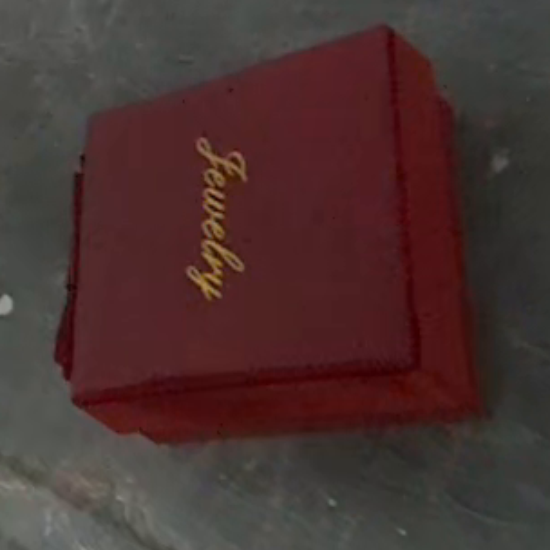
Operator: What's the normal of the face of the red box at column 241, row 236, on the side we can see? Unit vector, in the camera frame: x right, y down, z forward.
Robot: (-0.51, -0.41, -0.76)
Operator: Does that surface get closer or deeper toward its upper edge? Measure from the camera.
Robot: Deeper.
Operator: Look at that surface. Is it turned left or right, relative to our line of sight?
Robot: Left.
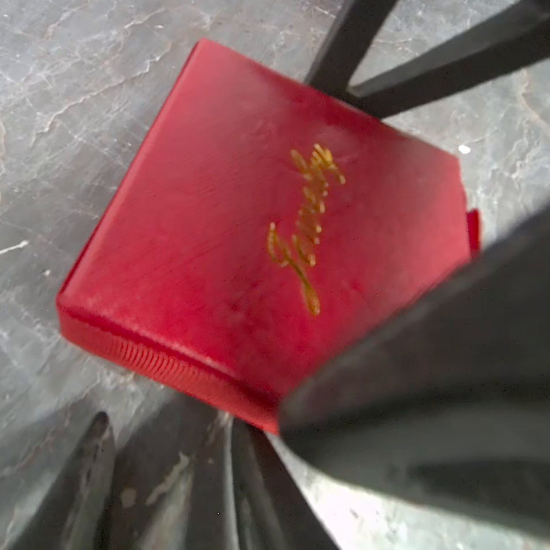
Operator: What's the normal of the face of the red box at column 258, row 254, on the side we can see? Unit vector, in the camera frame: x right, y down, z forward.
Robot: (0.41, -0.37, -0.83)
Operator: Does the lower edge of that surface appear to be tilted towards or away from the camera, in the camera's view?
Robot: Towards.
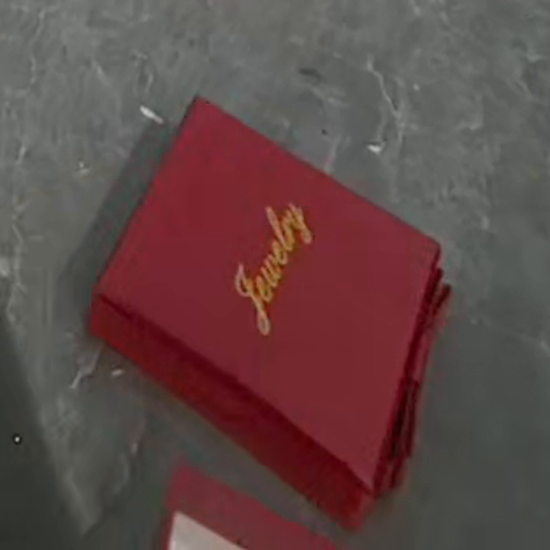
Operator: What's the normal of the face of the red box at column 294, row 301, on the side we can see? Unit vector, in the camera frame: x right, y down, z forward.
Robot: (0.27, -0.55, -0.79)
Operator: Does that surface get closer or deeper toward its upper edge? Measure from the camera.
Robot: Deeper.
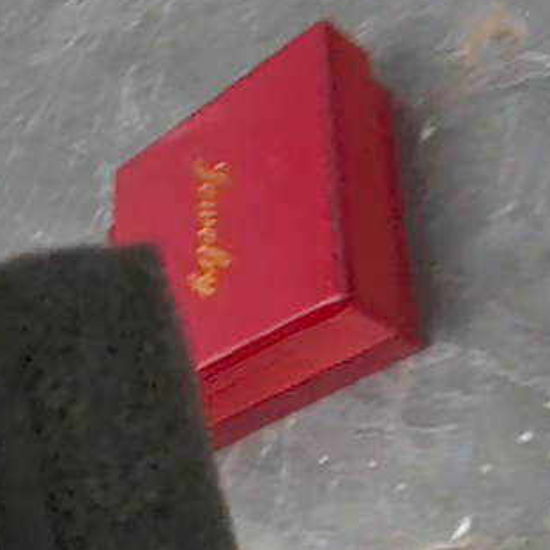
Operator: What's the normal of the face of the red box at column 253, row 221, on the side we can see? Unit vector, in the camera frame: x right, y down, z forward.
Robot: (-0.68, -0.39, -0.62)
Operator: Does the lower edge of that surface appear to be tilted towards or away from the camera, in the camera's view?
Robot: Towards.
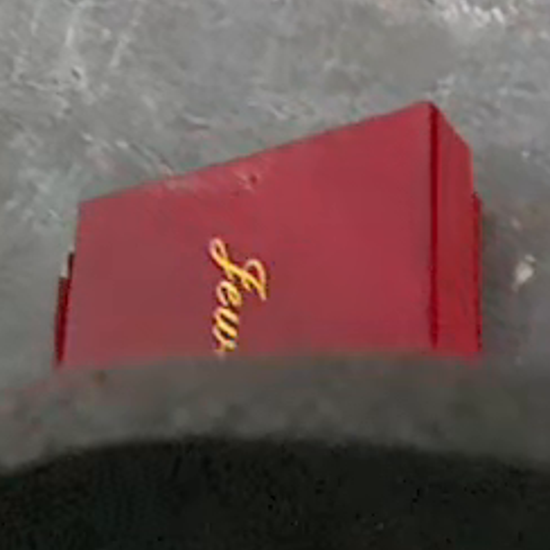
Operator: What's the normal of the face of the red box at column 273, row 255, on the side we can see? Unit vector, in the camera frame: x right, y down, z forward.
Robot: (-0.49, -0.44, -0.76)
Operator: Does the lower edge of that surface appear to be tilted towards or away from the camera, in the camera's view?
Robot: Towards.
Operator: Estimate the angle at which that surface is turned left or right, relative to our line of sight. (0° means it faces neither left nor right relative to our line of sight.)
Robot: Left by 33 degrees.
